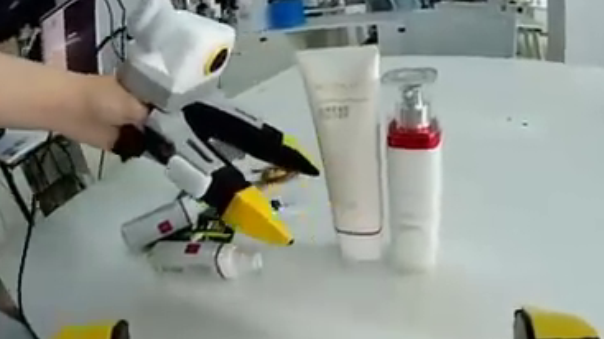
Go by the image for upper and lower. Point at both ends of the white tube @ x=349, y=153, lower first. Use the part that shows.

x=361, y=261 and x=336, y=46

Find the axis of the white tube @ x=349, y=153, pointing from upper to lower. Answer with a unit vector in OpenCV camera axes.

x=0.16, y=0.90, z=0.41

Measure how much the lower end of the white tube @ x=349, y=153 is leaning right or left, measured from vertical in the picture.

right by 6°

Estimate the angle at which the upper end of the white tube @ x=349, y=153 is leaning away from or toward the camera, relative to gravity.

away by 3°

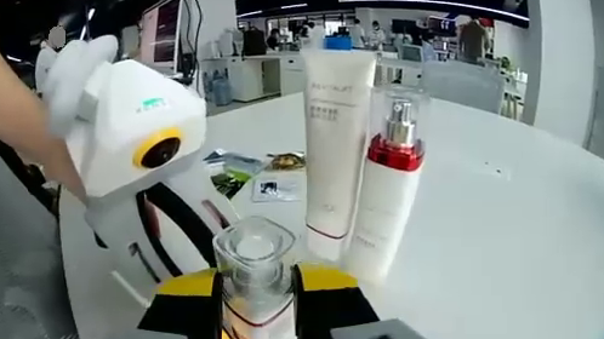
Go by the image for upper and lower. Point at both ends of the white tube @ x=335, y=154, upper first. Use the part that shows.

x=336, y=47 and x=324, y=260

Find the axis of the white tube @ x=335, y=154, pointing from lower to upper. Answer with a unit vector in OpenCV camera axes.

x=0.01, y=-0.91, z=-0.41

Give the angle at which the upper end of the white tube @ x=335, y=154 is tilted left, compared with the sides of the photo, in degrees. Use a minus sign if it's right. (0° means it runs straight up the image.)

-3

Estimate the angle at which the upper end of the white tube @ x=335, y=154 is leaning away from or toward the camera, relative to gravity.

away by 5°

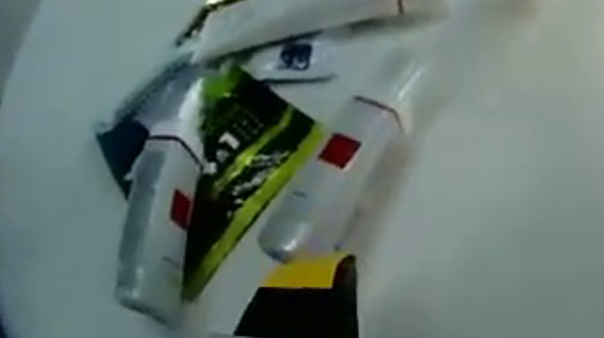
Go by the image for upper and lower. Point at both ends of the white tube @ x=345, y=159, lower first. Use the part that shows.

x=281, y=264 and x=419, y=59

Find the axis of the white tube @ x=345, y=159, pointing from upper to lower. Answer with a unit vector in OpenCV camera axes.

x=-0.58, y=0.75, z=-0.31

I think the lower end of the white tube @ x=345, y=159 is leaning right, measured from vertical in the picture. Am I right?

no

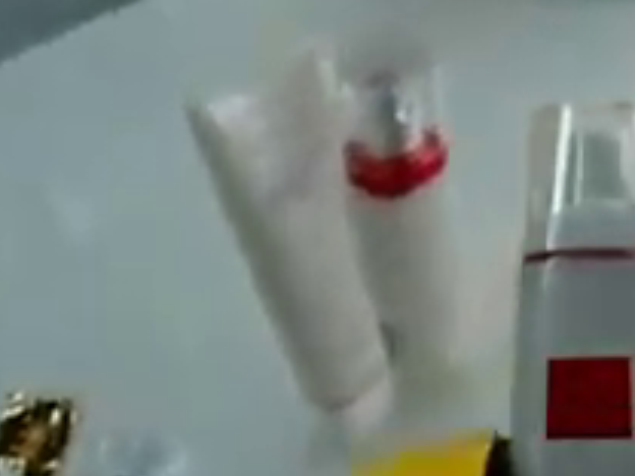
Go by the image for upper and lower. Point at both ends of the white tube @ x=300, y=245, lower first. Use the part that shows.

x=359, y=418 and x=255, y=68

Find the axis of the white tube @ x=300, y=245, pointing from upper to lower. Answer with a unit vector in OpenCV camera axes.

x=0.22, y=0.81, z=0.54

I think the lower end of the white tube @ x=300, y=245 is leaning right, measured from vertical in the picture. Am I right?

yes

